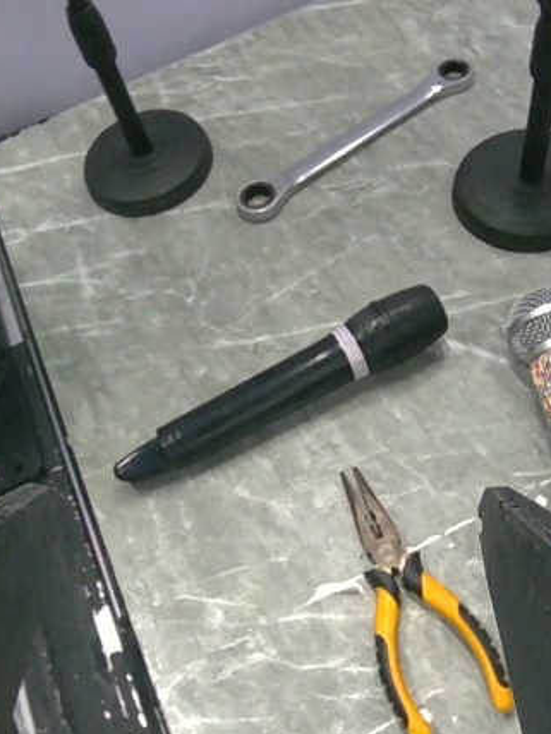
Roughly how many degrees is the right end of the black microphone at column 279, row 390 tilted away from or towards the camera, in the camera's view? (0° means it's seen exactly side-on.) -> 0°
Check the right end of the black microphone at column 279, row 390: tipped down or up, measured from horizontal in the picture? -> up
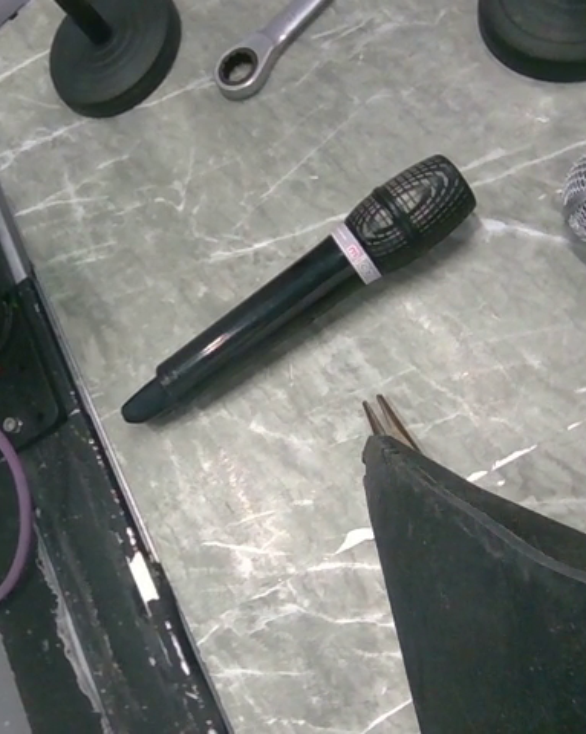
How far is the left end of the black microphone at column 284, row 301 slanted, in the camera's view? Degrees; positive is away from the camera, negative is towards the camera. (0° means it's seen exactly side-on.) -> 10
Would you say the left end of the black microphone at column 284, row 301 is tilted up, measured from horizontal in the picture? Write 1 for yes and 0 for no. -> 0
